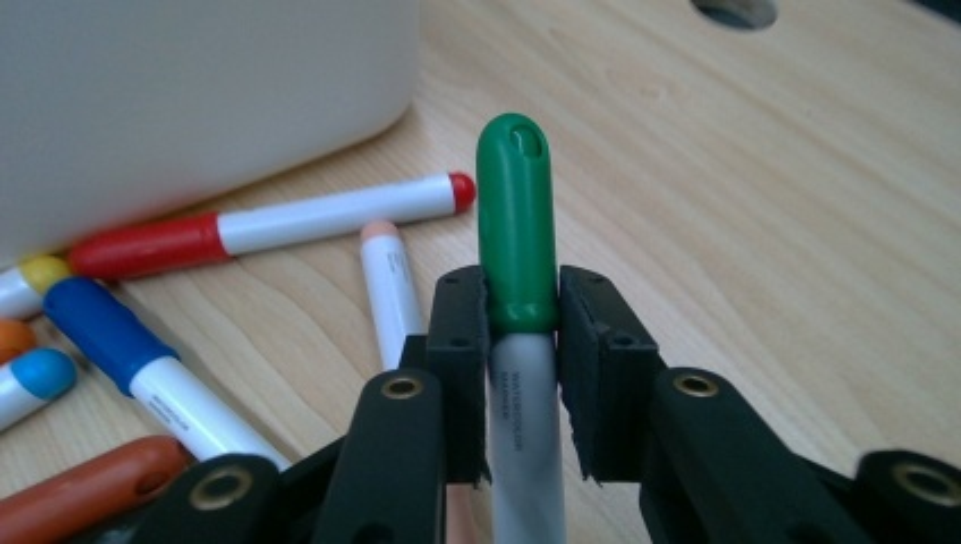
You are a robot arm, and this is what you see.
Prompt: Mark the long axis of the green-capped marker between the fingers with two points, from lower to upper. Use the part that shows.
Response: (518, 332) and (514, 113)

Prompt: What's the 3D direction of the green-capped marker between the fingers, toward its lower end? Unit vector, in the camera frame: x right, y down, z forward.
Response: [0.01, 0.99, -0.13]

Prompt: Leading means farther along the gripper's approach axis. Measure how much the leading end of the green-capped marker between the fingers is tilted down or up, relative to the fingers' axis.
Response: up by 65 deg

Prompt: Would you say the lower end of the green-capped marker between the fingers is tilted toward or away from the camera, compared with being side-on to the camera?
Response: toward

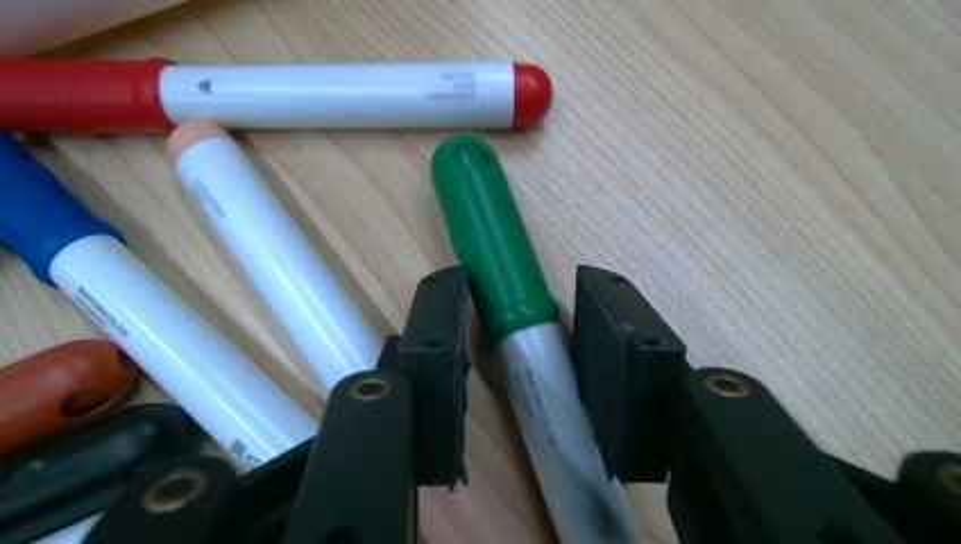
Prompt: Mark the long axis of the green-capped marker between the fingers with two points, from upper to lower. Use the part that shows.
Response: (450, 137) and (526, 332)

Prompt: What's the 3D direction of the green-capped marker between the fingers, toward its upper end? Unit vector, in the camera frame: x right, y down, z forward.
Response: [-0.34, -0.91, 0.25]

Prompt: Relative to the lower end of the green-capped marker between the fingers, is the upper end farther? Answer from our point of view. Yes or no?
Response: yes

